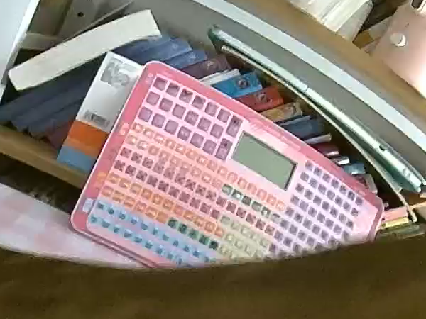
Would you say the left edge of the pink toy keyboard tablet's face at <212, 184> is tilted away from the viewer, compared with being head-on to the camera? no
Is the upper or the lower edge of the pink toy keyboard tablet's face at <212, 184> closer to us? lower
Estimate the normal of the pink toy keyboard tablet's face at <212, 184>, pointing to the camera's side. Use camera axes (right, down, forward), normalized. x=0.30, y=-0.20, z=-0.93
